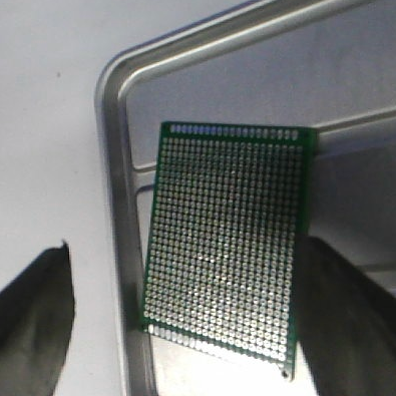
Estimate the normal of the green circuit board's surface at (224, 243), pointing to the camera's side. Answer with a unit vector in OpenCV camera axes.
[-0.50, -0.01, -0.87]
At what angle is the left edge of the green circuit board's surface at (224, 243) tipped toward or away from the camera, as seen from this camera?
away by 27 degrees
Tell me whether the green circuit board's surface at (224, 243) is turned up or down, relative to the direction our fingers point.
up
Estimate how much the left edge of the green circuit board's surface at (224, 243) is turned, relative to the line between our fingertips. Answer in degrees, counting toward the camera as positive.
-32
